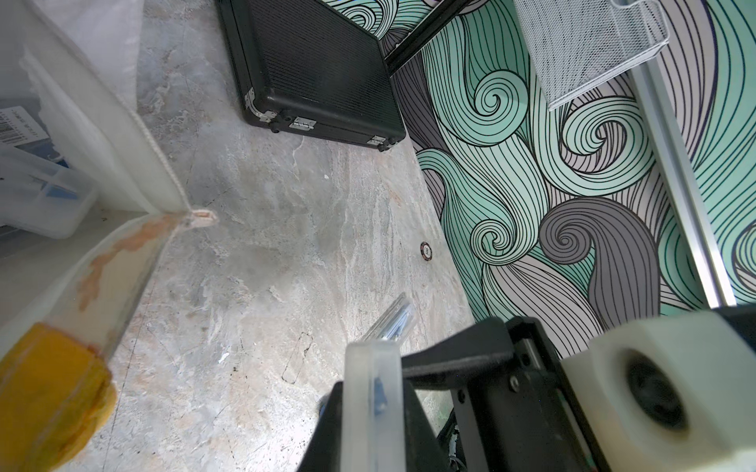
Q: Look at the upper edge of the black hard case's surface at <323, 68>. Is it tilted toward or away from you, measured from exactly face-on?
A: away from me
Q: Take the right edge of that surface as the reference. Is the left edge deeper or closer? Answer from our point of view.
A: closer
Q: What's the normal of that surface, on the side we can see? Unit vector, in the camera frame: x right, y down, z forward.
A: (0.71, -0.26, -0.66)
